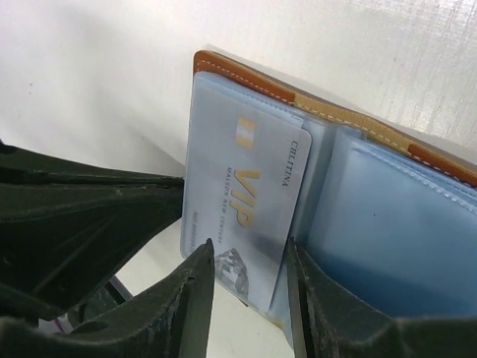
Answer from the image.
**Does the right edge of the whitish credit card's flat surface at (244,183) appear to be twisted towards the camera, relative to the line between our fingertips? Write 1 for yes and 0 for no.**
1

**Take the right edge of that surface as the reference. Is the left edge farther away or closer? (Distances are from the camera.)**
Farther away

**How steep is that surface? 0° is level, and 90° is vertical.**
3°

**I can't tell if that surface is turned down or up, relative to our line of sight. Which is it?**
Down

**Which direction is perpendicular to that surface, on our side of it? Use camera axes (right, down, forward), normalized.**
(-0.69, 0.25, -0.68)

